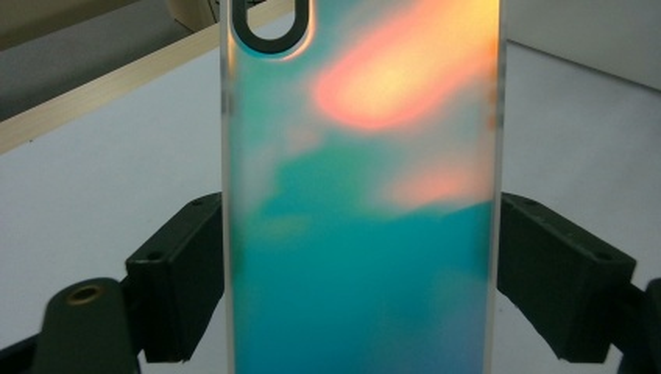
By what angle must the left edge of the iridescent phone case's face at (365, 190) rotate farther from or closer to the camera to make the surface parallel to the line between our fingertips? Turn it 1° farther from the camera.
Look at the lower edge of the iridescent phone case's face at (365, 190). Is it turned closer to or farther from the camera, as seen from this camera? Farther from the camera.
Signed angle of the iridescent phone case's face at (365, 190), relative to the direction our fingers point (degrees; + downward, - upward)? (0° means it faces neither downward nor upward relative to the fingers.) -11
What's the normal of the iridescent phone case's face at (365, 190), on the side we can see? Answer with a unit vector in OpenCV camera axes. (0.02, 0.13, -0.99)
